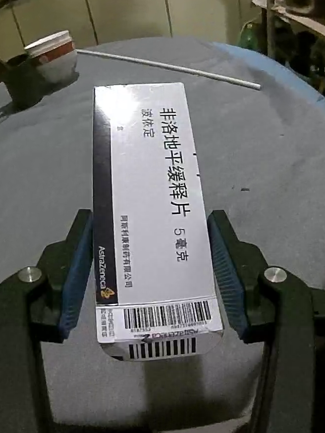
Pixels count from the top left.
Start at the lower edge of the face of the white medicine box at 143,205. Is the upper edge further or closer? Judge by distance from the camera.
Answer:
Further.
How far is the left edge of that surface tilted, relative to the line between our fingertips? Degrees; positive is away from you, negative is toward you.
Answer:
-2
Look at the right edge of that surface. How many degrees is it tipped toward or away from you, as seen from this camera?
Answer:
Away from me by 2 deg.
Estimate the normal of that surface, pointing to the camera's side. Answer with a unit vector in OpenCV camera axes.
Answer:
x=0.09, y=-0.30, z=-0.95
